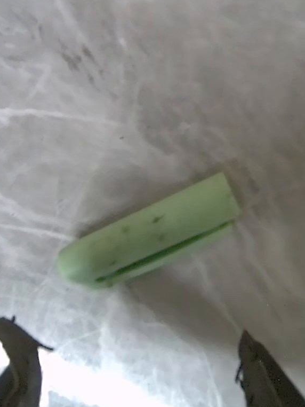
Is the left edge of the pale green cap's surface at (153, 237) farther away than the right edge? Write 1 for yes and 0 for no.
1
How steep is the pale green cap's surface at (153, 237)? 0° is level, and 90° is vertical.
4 degrees
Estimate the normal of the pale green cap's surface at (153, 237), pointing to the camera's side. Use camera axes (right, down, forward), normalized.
x=-0.19, y=0.07, z=-0.98
